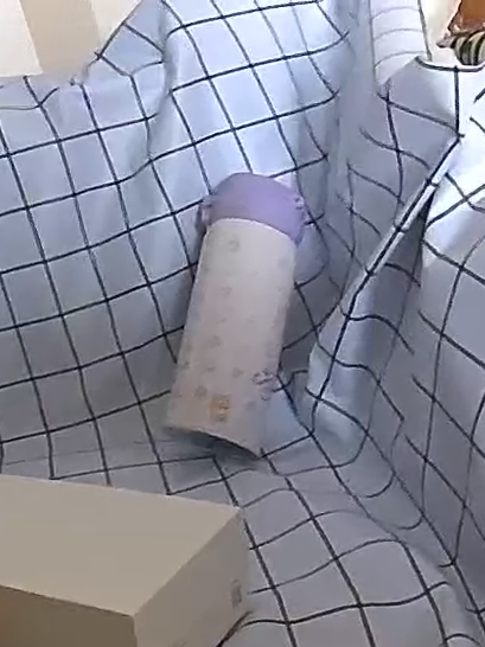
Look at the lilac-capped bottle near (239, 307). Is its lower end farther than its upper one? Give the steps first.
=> Ends: lower (214, 441); upper (260, 175)
Axis, upper to lower (right, down, forward): x=-0.19, y=0.92, z=-0.36
Result: No
